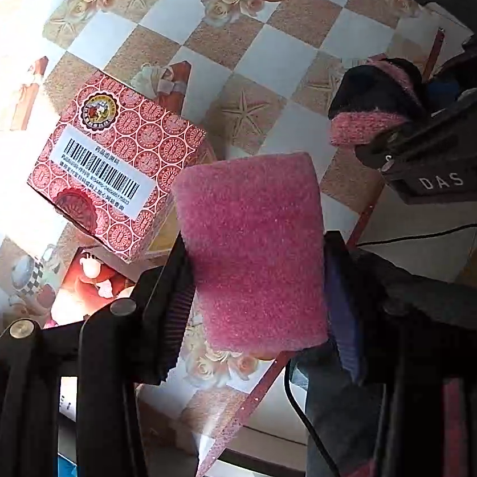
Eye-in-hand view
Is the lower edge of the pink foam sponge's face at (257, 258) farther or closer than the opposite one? farther
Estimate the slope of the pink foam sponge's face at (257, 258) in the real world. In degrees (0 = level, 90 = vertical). 26°
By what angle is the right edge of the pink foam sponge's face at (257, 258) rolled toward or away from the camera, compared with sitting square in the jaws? away by 3°
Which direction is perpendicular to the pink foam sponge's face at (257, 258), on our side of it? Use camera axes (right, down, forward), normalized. (0.01, 0.44, -0.90)
